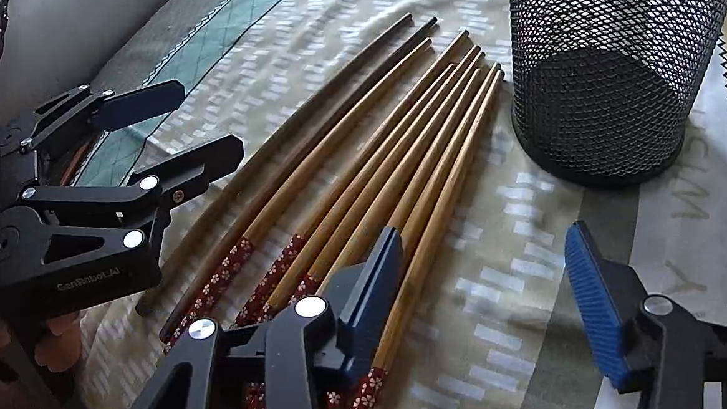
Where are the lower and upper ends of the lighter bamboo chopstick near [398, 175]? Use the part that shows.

[322, 285] and [478, 67]

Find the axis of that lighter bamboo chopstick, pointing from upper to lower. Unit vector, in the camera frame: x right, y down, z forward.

[-0.57, 0.78, -0.27]

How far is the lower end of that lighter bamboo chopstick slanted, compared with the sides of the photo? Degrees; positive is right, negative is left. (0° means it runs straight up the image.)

-36

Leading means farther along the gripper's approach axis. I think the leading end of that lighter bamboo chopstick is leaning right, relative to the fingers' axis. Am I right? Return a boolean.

True

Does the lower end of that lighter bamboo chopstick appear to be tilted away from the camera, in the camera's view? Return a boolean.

False

